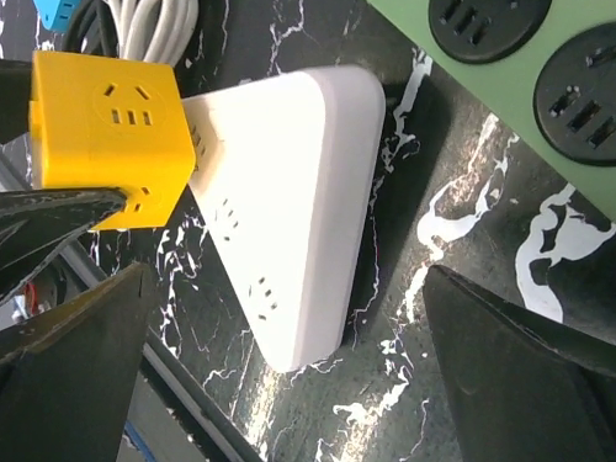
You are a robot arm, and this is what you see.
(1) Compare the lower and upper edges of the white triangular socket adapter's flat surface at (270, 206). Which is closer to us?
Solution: upper
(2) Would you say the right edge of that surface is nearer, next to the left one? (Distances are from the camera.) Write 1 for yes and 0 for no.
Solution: 1
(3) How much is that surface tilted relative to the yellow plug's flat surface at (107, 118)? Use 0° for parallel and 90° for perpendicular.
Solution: 90 degrees
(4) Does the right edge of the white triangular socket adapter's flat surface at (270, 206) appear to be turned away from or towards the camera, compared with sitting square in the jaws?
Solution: towards
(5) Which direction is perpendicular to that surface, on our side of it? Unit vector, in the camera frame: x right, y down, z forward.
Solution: [-0.77, 0.23, -0.59]
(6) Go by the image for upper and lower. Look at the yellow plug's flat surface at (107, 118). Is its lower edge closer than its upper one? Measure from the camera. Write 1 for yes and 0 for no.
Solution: 1
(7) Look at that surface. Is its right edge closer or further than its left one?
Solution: further
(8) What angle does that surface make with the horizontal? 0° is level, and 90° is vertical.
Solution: 79 degrees
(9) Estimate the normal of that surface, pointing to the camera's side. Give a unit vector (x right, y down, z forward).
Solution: [0.46, -0.45, -0.77]
